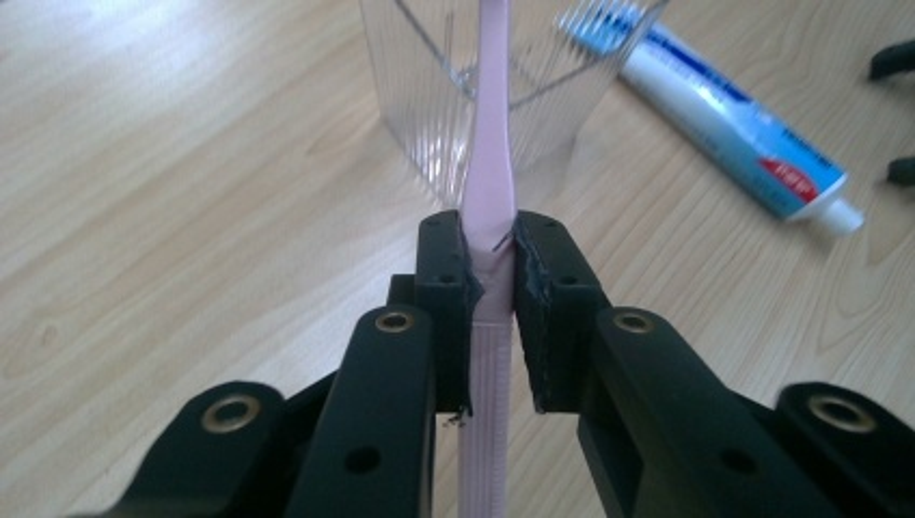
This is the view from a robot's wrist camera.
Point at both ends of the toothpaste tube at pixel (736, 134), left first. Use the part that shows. (635, 47) and (851, 232)
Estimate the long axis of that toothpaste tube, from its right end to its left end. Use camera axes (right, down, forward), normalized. (-0.63, -0.73, 0.26)
